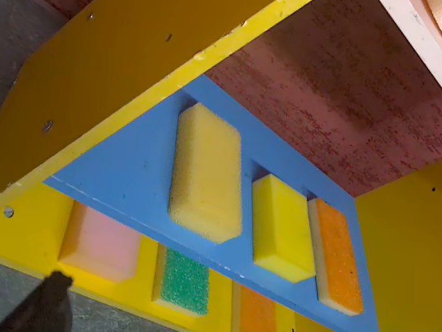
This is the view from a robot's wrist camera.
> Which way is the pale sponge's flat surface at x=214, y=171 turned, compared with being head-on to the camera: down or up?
Up
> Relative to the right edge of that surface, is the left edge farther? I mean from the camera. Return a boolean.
False
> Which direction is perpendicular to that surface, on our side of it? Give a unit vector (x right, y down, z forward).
(0.72, -0.37, -0.59)
